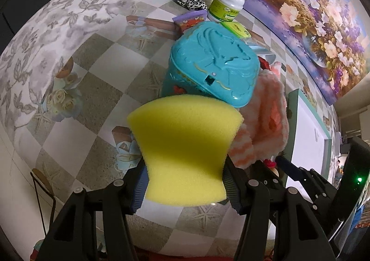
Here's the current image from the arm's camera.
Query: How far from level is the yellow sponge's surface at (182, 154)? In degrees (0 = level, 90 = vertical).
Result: 33°
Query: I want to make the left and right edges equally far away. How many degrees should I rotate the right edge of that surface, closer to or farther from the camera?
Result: Turn it 1° farther from the camera
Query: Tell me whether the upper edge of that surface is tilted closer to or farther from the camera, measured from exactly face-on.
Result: Closer
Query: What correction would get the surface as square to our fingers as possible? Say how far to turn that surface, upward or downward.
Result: Turn it 1° up
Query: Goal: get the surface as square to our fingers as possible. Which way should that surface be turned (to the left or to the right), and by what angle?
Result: Turn it 1° right
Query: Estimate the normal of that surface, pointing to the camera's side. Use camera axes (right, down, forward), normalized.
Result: [0.00, 0.35, -0.94]
